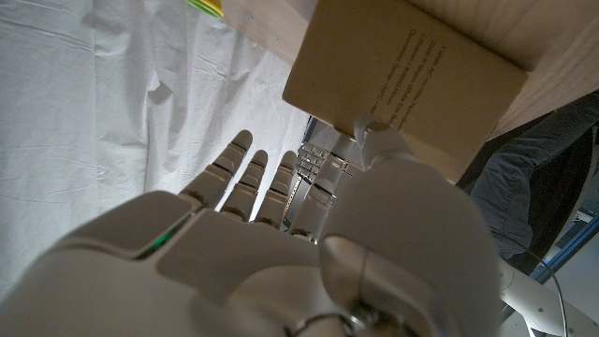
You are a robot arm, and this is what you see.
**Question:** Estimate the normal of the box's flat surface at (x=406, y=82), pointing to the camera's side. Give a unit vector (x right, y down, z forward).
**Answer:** [-0.05, 0.26, -0.97]

